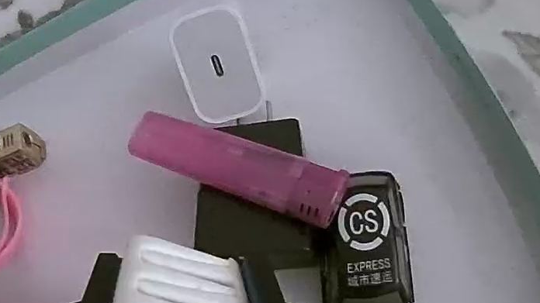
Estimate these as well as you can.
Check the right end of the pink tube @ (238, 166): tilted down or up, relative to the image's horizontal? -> Down.
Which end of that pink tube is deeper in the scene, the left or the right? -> Left.
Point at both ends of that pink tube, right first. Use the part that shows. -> (342, 205) and (133, 127)
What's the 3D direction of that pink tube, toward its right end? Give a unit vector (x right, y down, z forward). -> x=0.89, y=0.30, z=-0.35
